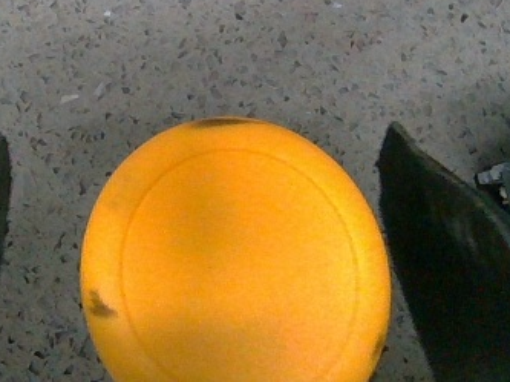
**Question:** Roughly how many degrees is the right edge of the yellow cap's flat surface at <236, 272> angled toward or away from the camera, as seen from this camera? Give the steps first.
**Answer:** Normal (right, down, forward): x=0.17, y=-0.18, z=-0.97
Result: 8 deg away from the camera

